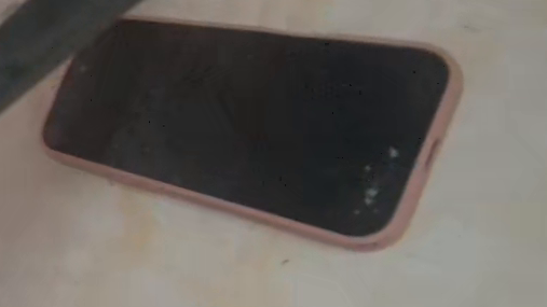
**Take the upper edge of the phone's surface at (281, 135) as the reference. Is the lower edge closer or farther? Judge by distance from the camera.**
closer

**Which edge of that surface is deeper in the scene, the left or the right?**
the left edge

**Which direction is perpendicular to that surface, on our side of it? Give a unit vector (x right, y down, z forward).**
x=-0.30, y=-0.37, z=-0.88

